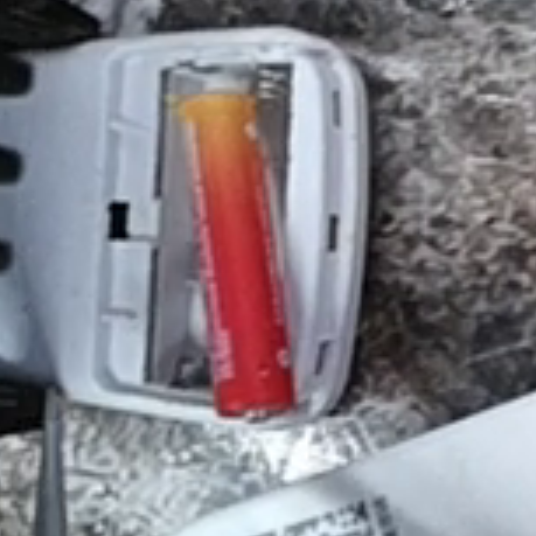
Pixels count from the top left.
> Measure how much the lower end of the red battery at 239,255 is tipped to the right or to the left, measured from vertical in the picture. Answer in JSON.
{"direction": "right", "degrees": 7}
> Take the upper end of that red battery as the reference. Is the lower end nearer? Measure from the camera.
Yes.
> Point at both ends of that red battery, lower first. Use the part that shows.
257,419 and 219,91
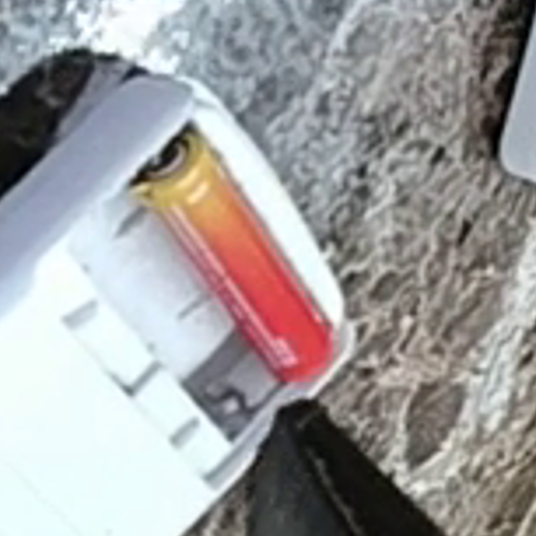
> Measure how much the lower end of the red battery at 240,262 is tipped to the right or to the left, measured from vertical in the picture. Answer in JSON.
{"direction": "right", "degrees": 36}
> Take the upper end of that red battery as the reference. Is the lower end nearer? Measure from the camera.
No.
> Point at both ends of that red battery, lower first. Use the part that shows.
322,374 and 158,149
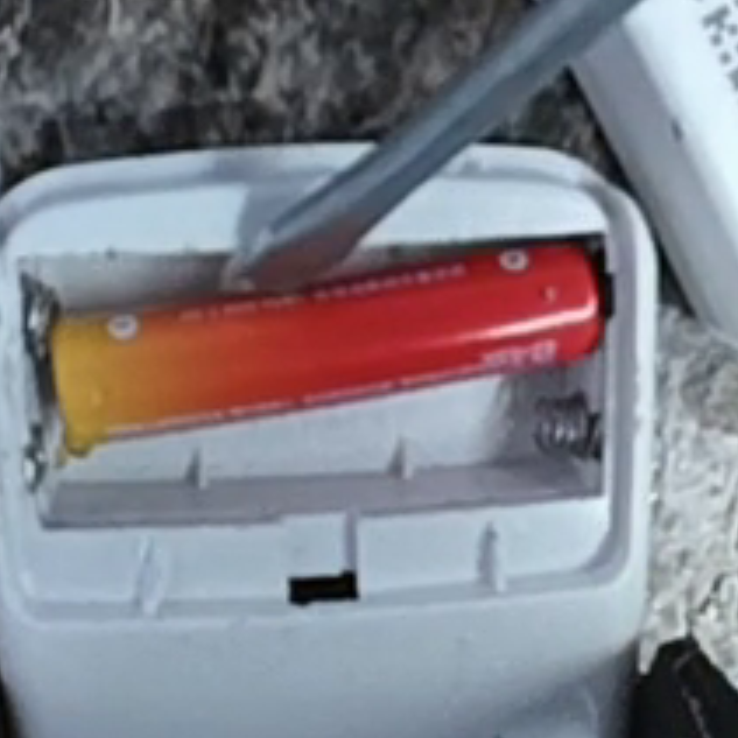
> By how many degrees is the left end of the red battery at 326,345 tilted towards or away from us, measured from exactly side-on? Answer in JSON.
{"direction": "towards", "degrees": 4}
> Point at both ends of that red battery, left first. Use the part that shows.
47,395 and 602,285
